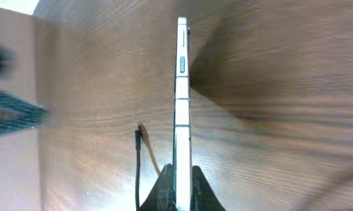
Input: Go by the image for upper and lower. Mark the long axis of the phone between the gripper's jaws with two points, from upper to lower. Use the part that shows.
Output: [182, 17] and [182, 210]
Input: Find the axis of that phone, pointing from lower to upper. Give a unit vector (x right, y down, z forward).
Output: (0.02, -0.83, 0.55)
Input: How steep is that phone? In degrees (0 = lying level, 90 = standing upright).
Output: 24°.
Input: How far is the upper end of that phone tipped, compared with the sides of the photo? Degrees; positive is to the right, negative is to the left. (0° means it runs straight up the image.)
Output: 0
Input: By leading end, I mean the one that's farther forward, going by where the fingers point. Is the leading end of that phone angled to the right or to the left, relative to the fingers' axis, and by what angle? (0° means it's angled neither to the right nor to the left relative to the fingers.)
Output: To the left by 1°.
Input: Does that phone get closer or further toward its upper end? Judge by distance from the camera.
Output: Further.
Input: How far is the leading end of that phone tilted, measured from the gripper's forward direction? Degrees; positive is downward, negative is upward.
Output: -32
